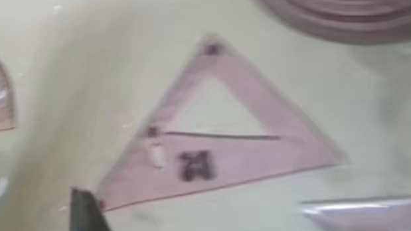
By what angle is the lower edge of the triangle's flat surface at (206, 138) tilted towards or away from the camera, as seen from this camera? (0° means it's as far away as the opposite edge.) 1 degree towards the camera
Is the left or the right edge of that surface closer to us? The right edge
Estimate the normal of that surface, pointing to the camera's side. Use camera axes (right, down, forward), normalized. x=-0.50, y=-0.04, z=-0.86
